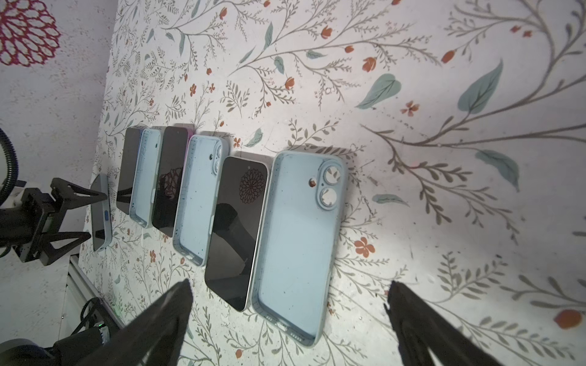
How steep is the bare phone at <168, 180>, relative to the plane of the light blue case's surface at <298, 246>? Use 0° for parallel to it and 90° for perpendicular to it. 2 degrees
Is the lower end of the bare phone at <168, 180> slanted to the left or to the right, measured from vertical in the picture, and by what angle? left by 7 degrees
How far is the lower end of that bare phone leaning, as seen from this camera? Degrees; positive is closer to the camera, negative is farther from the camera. -5
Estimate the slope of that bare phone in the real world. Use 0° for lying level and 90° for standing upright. 2 degrees
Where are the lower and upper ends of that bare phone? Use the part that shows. <161, 236> and <175, 125>
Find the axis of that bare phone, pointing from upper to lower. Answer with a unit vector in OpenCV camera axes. x=-0.14, y=0.99, z=0.03
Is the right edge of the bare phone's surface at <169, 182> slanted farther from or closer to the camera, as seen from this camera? closer
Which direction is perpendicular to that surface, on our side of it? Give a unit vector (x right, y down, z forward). x=-0.52, y=-0.04, z=-0.85
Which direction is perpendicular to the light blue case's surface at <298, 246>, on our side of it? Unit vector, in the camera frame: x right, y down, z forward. x=-0.53, y=-0.07, z=-0.84
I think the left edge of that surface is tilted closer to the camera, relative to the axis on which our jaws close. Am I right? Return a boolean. false
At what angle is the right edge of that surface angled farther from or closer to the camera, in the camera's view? closer by 31 degrees
